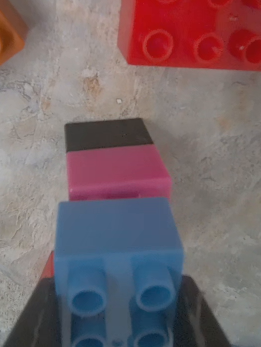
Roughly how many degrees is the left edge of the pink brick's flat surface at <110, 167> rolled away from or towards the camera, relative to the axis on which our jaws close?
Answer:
away by 2°
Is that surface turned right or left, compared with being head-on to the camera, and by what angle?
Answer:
left by 3°
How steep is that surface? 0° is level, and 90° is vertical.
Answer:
88°
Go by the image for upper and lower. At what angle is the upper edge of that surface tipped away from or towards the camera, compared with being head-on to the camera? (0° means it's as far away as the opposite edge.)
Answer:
away by 52°
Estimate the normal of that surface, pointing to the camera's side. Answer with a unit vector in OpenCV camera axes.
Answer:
[0.00, -0.78, -0.62]
